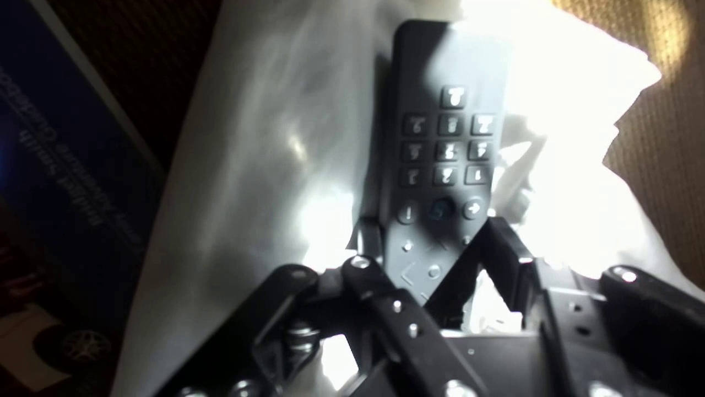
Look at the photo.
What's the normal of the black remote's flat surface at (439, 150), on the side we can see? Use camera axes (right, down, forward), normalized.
[0.16, 0.27, -0.95]

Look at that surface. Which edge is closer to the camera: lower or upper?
Upper

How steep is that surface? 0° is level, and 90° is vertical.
6°

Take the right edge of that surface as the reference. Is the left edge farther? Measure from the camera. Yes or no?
No

